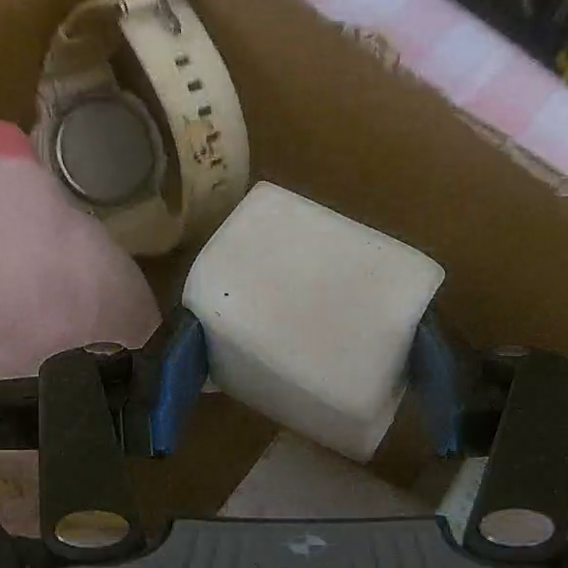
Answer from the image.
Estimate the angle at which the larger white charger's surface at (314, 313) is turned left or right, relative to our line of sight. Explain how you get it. Normal (right, down, forward): (-0.05, -0.54, -0.84)
Result: left by 1°
